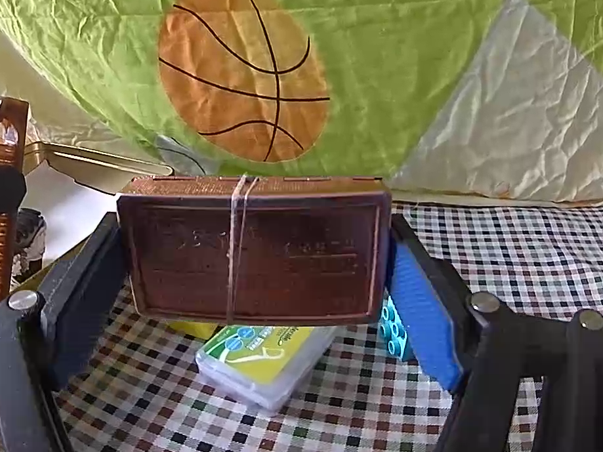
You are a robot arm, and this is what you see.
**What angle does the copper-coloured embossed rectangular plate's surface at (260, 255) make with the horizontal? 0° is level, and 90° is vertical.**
78 degrees

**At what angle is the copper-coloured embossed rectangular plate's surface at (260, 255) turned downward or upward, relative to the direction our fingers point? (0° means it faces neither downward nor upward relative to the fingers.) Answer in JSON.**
{"direction": "up", "degrees": 10}

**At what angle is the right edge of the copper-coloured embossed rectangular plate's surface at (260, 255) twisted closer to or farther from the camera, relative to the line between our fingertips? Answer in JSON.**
{"direction": "closer", "degrees": 6}

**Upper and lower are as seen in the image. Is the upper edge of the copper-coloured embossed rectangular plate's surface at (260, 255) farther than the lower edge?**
no

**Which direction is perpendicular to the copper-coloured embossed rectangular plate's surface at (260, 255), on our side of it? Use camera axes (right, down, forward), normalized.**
[0.01, 0.37, -0.93]

